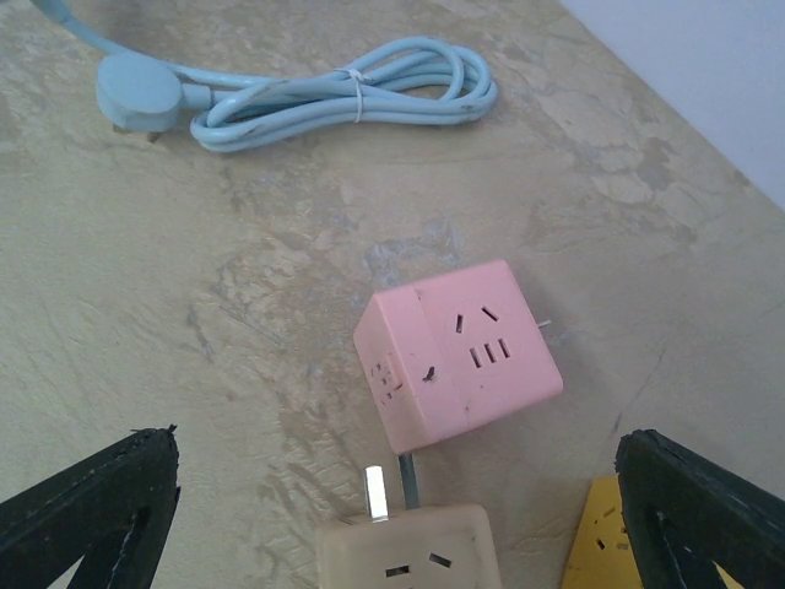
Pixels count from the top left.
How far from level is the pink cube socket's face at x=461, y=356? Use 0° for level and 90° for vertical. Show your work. Normal (right, down, forward): x=0.21, y=-0.39, z=-0.90
Up: x=0.21, y=-0.37, z=-0.90
Result: 1 degree
